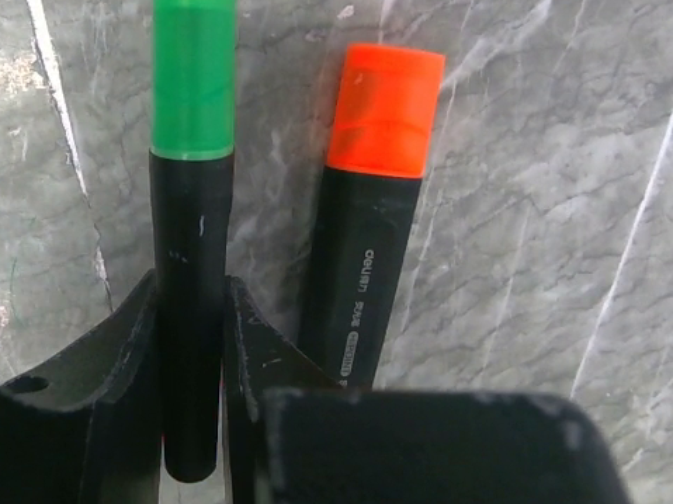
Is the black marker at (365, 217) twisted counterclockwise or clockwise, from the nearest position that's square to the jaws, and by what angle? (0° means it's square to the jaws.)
9 degrees clockwise
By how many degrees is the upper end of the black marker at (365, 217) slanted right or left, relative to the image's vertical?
11 degrees right
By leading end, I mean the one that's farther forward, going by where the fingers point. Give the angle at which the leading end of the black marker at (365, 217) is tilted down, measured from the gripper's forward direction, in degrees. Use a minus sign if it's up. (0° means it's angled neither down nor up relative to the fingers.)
-53
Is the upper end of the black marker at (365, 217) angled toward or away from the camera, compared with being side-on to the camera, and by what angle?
12 degrees toward the camera
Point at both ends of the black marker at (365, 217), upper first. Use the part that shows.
(397, 47) and (332, 382)
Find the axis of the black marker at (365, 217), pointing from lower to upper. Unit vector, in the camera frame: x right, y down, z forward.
x=0.18, y=-0.95, z=-0.25
